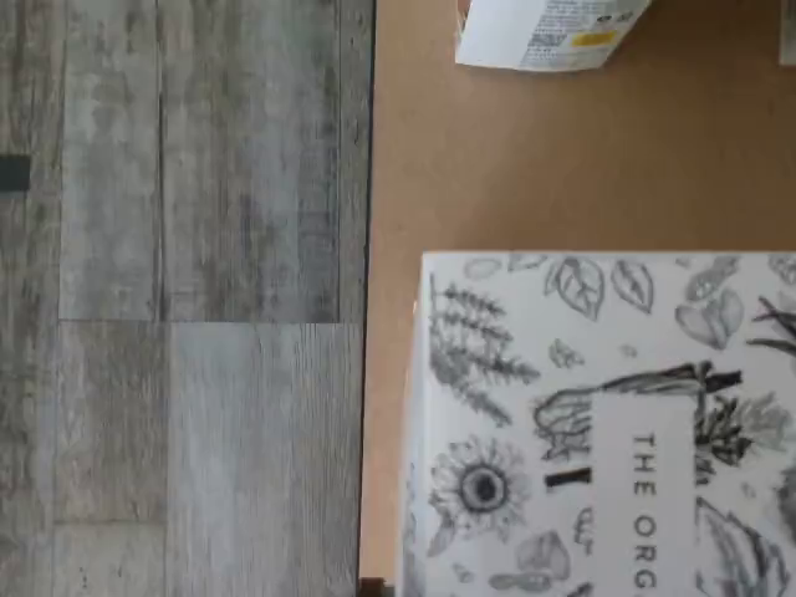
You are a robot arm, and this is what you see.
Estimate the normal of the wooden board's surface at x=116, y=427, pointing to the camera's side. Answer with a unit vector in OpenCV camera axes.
x=0.01, y=-0.05, z=-1.00
